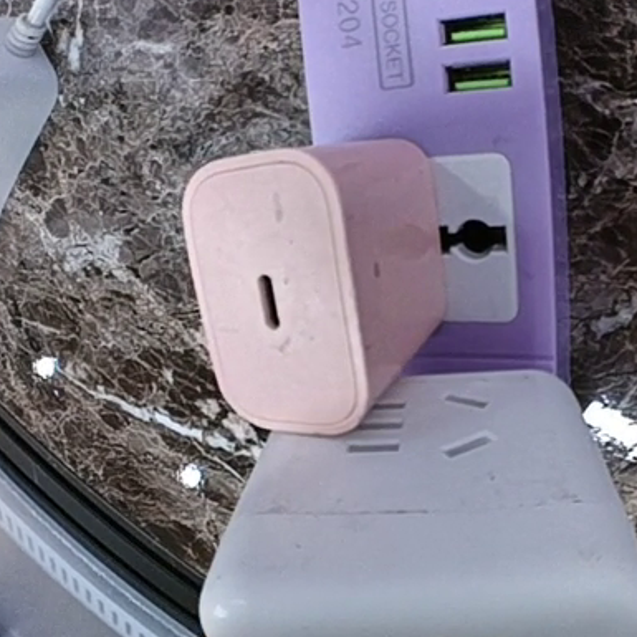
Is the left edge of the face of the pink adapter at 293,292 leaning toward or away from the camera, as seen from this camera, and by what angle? Away by 30°
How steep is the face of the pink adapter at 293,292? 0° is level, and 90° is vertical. 1°
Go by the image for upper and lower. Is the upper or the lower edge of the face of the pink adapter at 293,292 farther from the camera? Lower
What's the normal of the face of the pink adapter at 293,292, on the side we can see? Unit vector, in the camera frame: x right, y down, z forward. x=-0.44, y=0.31, z=-0.84
